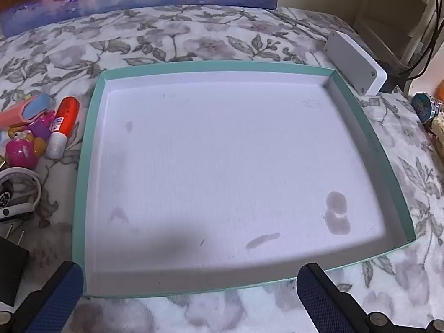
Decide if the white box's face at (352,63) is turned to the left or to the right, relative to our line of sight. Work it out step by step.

Normal (right, down, forward): (-0.93, 0.12, -0.35)
Result: to the left

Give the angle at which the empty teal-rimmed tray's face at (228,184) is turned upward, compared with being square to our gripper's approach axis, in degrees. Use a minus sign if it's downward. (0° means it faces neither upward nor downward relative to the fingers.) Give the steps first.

Normal (right, down, forward): (0.11, -0.53, -0.84)
Fingers: (-0.13, -0.18, 0.98)
Result: 42

